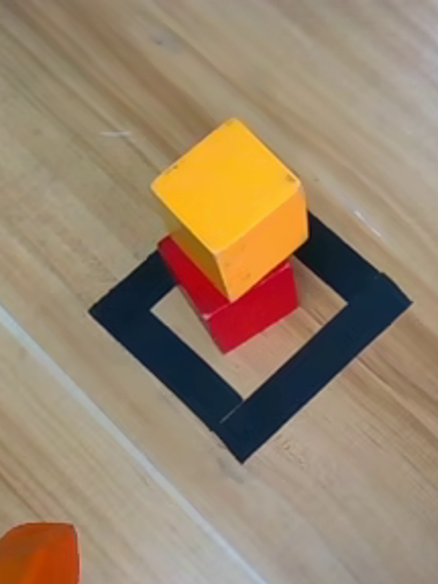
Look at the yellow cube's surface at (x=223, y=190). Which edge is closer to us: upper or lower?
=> lower
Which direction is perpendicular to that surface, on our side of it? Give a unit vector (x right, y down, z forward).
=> [-0.17, -0.43, -0.89]
